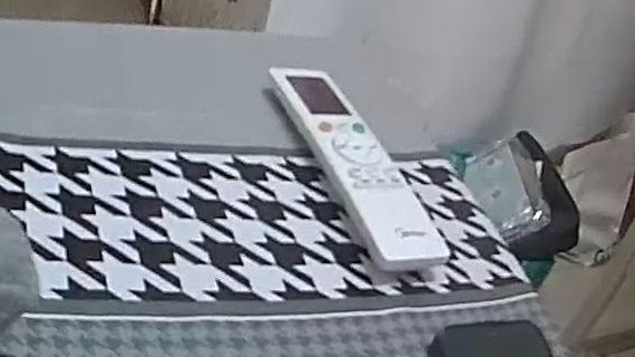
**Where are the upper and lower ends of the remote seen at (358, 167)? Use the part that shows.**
(284, 60) and (424, 279)

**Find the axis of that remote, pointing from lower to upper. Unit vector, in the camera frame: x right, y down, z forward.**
[-0.39, -0.61, 0.69]

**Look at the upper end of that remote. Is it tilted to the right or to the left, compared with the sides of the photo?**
to the left

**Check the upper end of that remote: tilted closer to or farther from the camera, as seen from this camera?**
farther from the camera

